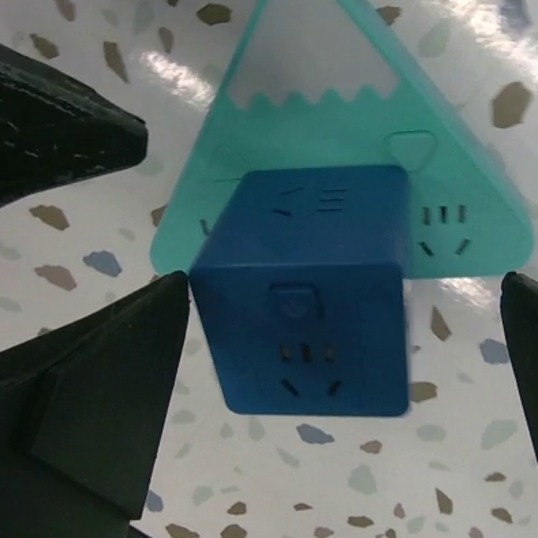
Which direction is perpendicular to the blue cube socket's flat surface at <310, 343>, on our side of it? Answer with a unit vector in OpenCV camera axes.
[-0.21, 0.56, -0.80]
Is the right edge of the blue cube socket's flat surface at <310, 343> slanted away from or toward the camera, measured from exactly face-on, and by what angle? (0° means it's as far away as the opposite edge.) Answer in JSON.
{"direction": "toward", "degrees": 11}
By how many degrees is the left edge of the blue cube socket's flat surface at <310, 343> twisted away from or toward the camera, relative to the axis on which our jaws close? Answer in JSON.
{"direction": "away", "degrees": 5}
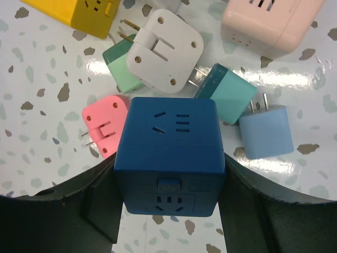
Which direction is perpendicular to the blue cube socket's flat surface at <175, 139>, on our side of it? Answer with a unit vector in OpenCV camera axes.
[-0.01, -0.66, -0.75]
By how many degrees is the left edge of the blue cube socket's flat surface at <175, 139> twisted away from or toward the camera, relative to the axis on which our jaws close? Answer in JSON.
{"direction": "none", "degrees": 0}
